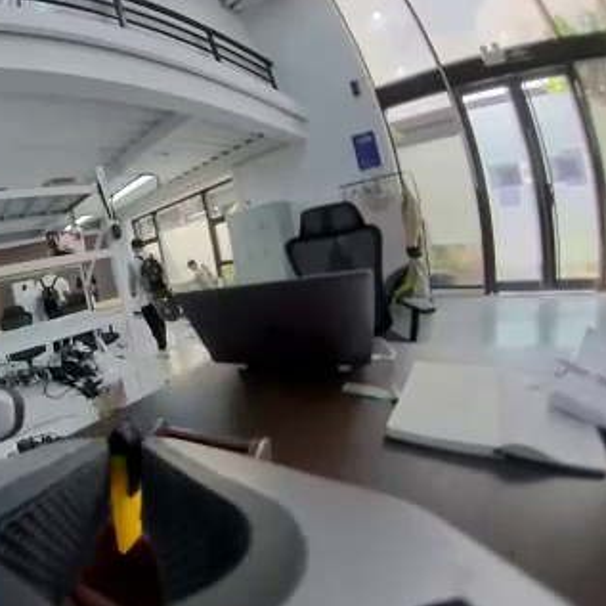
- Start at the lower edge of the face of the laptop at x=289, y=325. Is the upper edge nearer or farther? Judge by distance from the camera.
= Nearer.
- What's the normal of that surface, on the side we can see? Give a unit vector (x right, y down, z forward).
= (-0.04, 0.76, -0.65)
